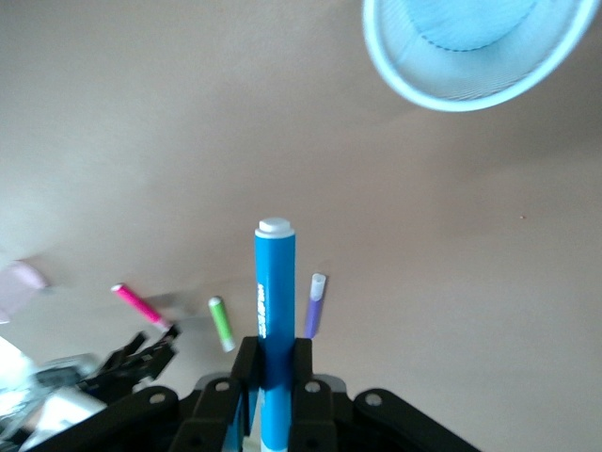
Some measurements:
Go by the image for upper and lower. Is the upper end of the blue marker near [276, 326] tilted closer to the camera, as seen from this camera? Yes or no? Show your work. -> Ends: upper [275, 217]; lower [276, 451]
Axis, lower to upper (right, down, forward): x=0.01, y=-0.98, z=-0.21
Result: yes
